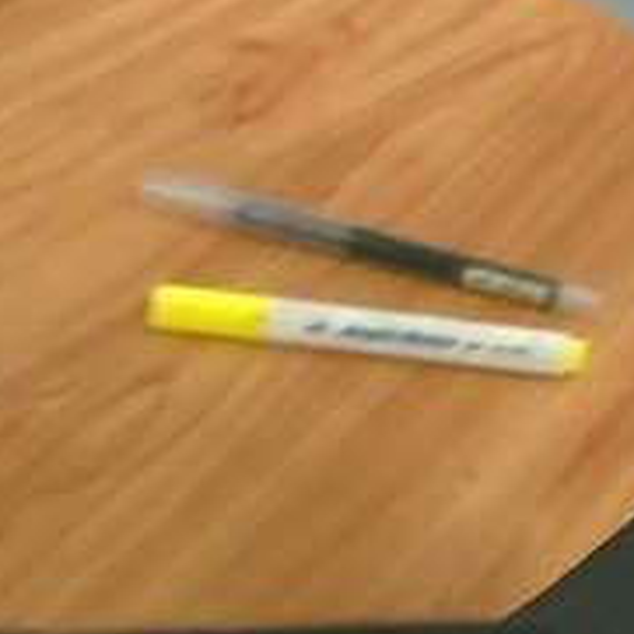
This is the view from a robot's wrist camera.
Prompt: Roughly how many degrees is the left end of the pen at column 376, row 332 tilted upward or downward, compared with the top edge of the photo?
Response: 7 degrees upward

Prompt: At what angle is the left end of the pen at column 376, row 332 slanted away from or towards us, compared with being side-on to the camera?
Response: 8 degrees towards us

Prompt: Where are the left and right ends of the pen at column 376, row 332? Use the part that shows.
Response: column 147, row 304 and column 586, row 358

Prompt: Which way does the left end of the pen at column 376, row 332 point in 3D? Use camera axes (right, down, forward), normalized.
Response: (-0.98, -0.14, -0.10)

